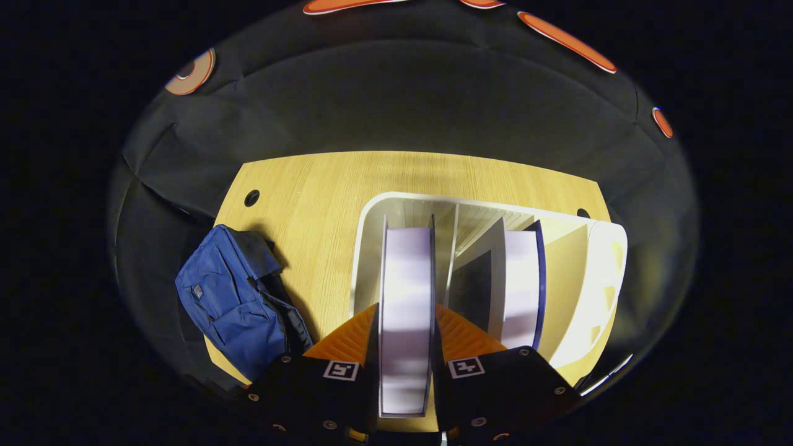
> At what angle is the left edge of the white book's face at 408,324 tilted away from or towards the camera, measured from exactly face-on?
1 degree away from the camera
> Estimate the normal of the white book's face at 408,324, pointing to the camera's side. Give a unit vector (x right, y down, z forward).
(-0.08, -0.49, -0.87)
